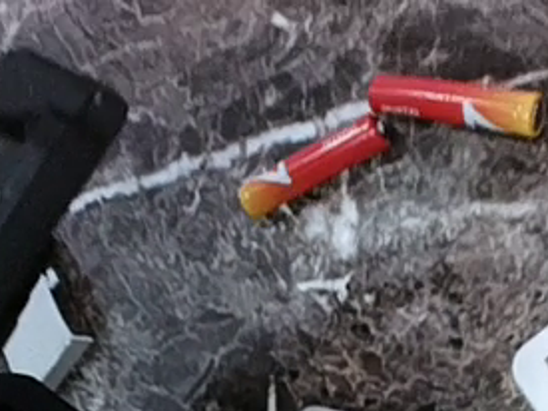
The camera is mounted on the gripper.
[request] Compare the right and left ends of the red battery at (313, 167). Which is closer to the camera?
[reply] the right end
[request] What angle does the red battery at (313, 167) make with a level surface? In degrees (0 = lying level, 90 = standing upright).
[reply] 2 deg
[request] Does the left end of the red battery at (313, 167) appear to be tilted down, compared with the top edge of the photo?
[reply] yes
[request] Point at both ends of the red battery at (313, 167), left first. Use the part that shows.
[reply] (243, 207) and (384, 128)
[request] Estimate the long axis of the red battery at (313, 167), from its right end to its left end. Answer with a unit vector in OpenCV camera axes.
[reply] [-0.77, 0.45, 0.45]
